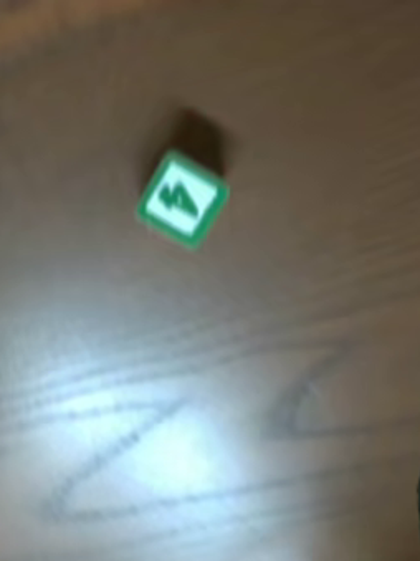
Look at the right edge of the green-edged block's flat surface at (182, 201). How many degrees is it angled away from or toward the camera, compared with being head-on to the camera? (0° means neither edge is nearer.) 0°
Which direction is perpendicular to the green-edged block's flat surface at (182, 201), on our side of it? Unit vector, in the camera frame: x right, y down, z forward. x=0.04, y=0.28, z=-0.96
